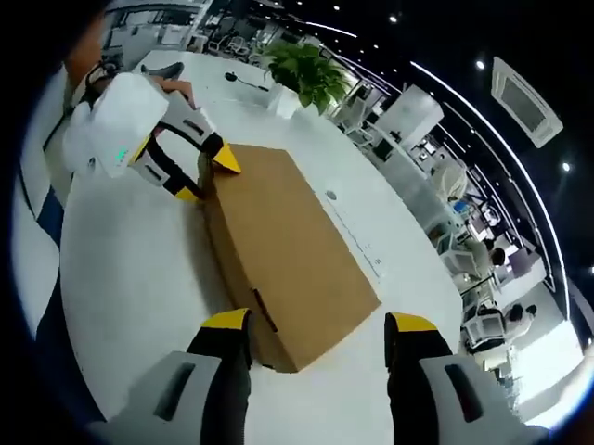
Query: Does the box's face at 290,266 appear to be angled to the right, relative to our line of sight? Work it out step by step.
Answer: Normal (right, down, forward): [0.48, -0.57, -0.66]
Result: Yes.
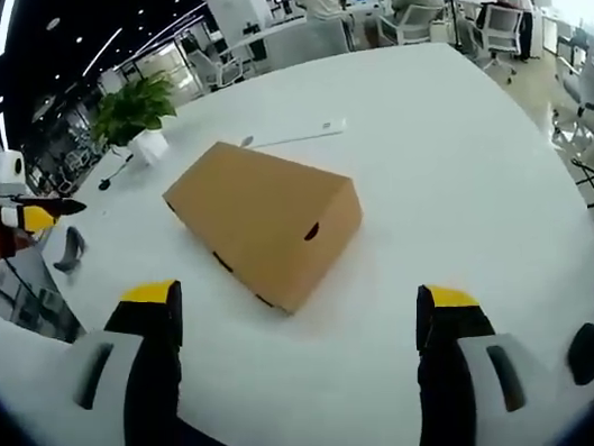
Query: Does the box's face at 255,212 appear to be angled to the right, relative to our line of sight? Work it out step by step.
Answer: Normal (right, down, forward): [-0.34, -0.56, -0.76]
Result: No.
